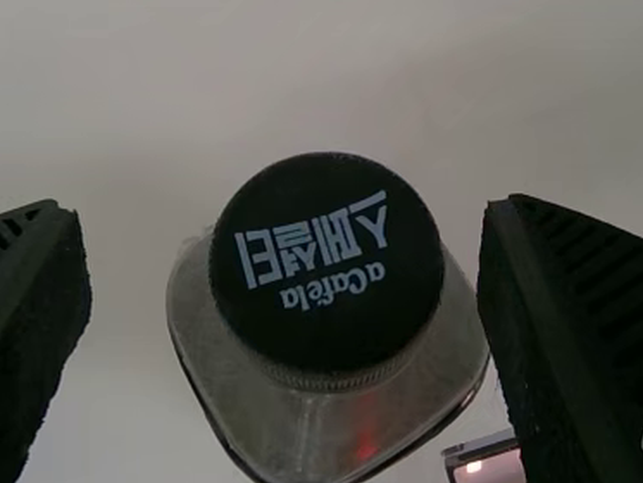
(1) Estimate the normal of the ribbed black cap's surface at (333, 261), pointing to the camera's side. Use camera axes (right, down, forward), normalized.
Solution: x=-0.01, y=-0.30, z=-0.95
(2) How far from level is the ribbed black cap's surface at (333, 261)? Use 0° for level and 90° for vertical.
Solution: 1 deg
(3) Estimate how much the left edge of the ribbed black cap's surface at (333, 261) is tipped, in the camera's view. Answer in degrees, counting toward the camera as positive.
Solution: 1
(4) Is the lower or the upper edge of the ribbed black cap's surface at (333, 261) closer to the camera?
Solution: lower
